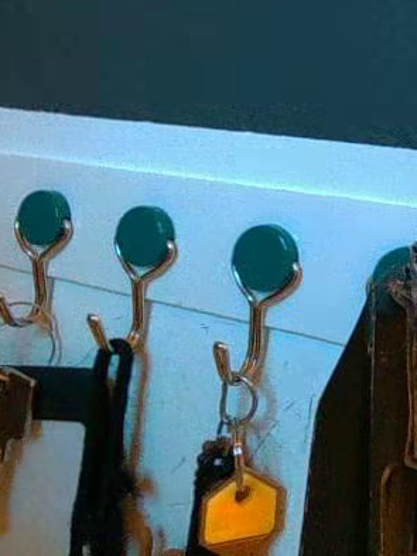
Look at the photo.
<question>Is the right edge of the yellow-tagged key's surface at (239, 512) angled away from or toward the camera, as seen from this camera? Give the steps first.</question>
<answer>Normal (right, down, forward): [0.12, 0.07, -0.99]
Result: Away.</answer>
